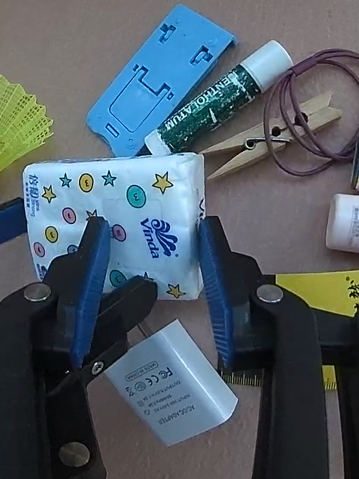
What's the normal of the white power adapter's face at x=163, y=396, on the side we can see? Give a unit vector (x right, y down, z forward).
x=-0.30, y=0.01, z=-0.95
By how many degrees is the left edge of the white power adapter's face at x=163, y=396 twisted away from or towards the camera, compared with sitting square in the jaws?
away by 22 degrees
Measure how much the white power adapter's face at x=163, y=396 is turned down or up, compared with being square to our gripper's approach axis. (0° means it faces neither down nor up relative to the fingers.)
up by 31 degrees
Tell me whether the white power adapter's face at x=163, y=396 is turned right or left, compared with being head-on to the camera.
left
